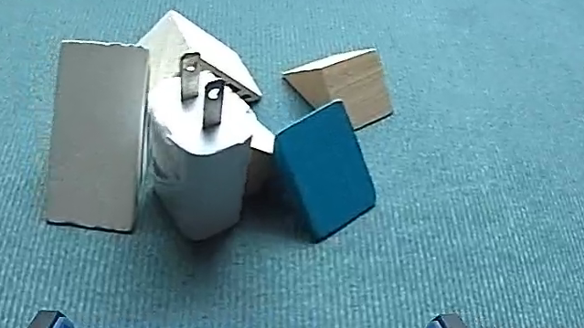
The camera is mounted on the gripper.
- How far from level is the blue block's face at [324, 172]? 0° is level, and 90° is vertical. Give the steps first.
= Normal (right, down, forward): (0.53, -0.02, -0.85)
Up: (0.15, -0.64, -0.75)
Result: 43 degrees.
